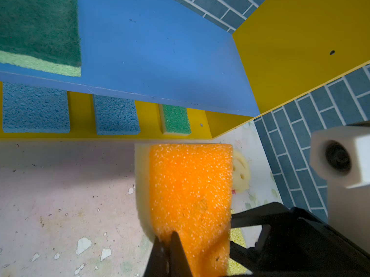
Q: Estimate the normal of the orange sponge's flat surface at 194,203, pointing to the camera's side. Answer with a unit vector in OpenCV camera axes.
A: [0.45, -0.02, -0.89]
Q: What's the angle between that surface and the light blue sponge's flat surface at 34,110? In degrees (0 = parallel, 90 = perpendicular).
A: 23 degrees
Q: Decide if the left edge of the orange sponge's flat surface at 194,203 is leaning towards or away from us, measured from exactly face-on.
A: towards
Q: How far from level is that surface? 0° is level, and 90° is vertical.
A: 24 degrees
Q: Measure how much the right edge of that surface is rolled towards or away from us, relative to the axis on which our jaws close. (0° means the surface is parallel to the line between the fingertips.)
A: away by 20 degrees
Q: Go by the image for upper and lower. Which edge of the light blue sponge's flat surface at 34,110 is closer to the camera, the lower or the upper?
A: lower
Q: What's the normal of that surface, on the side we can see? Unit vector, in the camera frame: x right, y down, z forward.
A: [0.61, -0.34, -0.71]
